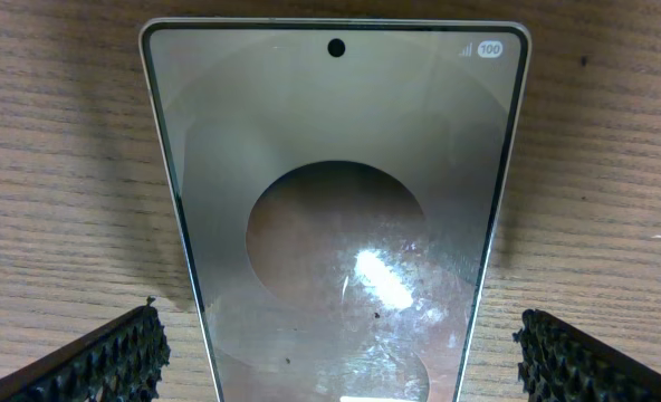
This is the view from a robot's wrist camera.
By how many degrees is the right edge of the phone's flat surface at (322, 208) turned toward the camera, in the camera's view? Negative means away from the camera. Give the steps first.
Normal (right, down, forward): [-0.02, 0.42, -0.90]
Result: 3
